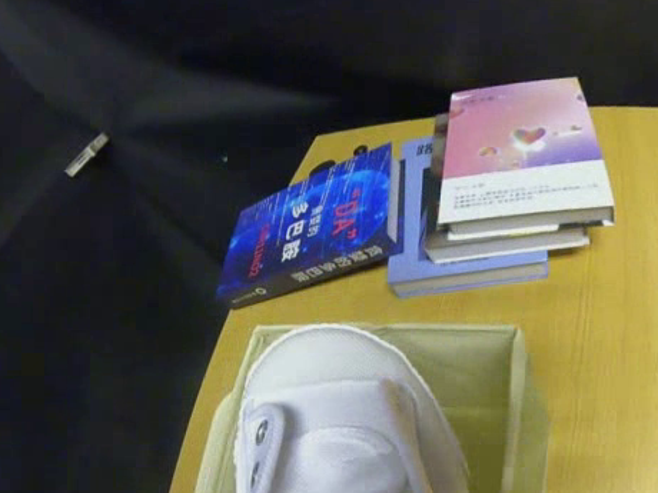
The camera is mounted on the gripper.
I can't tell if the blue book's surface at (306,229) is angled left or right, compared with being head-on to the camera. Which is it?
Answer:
Left.
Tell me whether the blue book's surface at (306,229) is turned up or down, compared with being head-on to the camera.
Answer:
Up.
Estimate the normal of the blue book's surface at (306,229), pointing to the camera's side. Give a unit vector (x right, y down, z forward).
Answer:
(-0.59, -0.55, -0.59)
